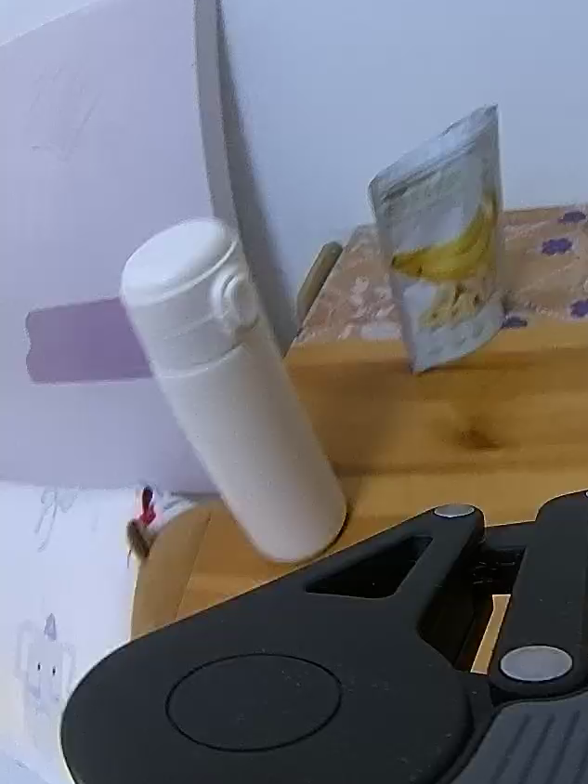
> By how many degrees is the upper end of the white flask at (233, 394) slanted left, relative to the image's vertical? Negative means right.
26
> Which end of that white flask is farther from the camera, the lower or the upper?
The lower end.
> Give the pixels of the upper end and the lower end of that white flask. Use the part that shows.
(165, 229) and (320, 550)
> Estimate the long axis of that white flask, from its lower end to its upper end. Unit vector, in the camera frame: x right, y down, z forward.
[-0.34, -0.74, -0.57]
